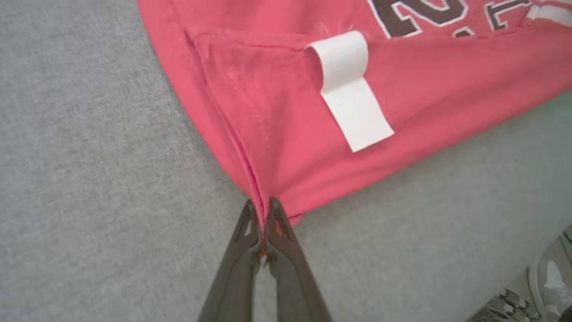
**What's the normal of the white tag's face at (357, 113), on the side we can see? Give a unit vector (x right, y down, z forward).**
(0.18, -0.20, -0.96)

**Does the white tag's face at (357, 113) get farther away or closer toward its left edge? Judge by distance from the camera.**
Closer

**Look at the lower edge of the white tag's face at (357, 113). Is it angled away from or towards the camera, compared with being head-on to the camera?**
Towards

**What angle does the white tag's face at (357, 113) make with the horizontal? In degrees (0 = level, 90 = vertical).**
8°

